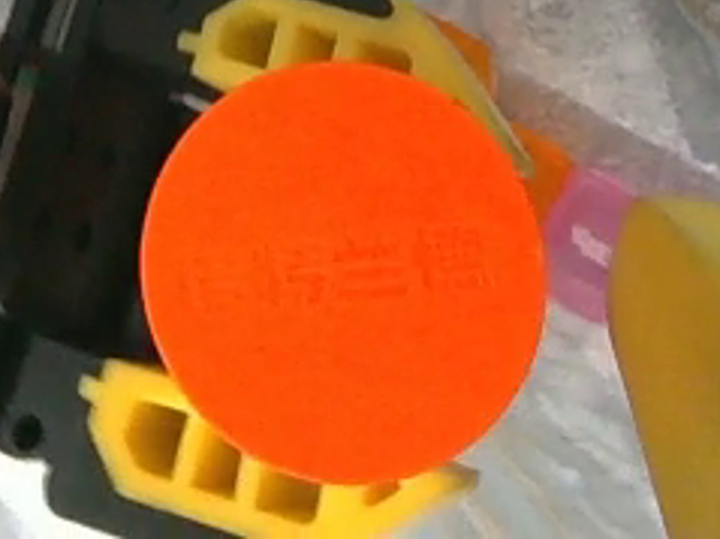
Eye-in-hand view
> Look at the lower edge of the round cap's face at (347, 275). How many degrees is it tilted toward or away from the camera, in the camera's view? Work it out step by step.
Normal (right, down, forward): [0.07, 0.00, -1.00]
Result: 0°
